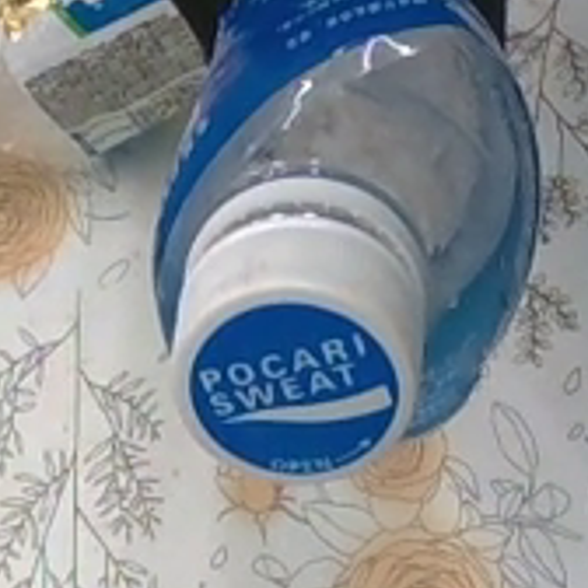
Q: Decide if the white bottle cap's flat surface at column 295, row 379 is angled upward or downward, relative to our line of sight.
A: Downward
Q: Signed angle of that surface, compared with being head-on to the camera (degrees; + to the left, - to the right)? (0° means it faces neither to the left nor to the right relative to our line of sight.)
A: 5
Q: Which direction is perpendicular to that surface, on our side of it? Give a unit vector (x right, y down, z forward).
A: x=-0.07, y=0.51, z=-0.85
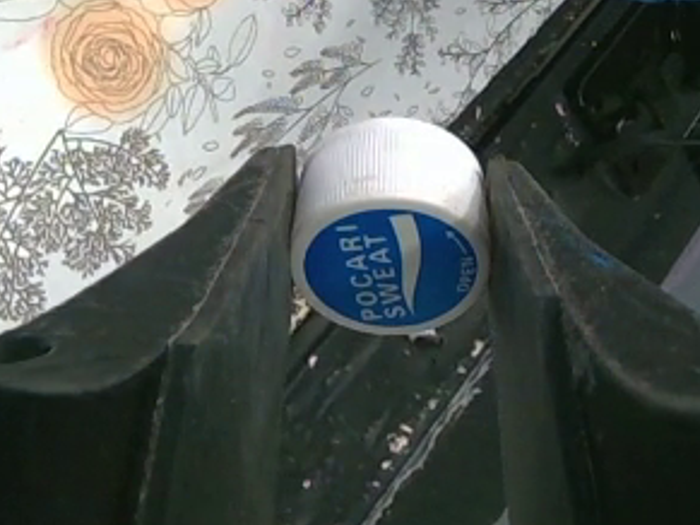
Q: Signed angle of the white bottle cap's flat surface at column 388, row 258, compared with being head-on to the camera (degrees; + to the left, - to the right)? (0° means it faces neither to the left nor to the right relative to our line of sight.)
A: 1
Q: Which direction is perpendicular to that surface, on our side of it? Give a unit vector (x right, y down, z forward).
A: x=-0.04, y=0.68, z=-0.74
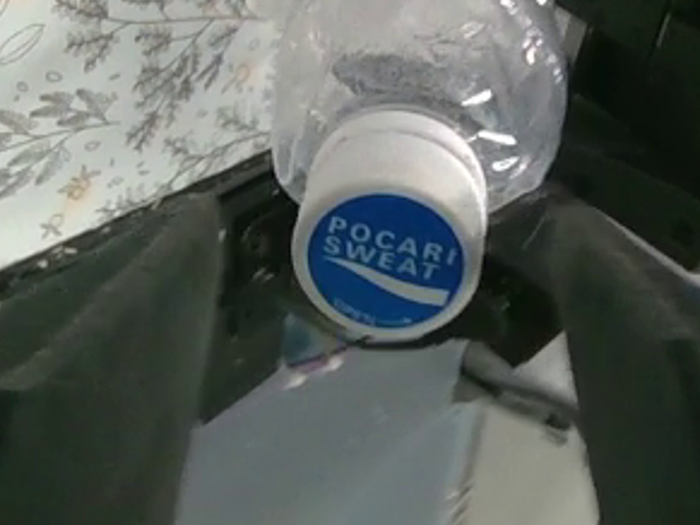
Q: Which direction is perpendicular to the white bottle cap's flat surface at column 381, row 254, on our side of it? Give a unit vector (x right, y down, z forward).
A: x=-0.12, y=0.51, z=-0.85
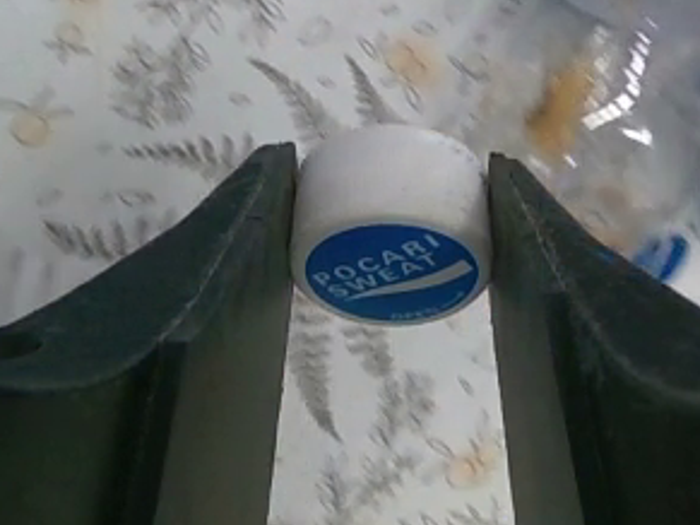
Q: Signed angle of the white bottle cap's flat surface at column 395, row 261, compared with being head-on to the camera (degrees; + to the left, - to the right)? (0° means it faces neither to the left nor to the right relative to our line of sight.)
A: 2
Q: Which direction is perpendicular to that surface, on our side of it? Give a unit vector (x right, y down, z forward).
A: x=-0.05, y=0.78, z=-0.62
